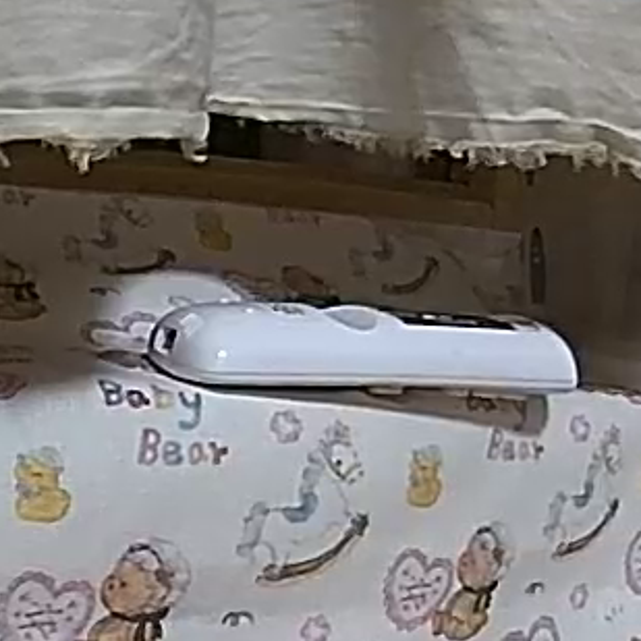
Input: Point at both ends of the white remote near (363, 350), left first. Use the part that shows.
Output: (146, 344) and (577, 361)
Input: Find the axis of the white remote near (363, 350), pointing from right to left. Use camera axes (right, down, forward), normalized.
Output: x=-0.89, y=-0.02, z=-0.46
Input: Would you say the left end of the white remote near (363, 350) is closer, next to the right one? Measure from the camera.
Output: yes
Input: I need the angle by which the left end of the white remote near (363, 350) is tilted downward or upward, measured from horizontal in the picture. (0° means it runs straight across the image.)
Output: 2° upward
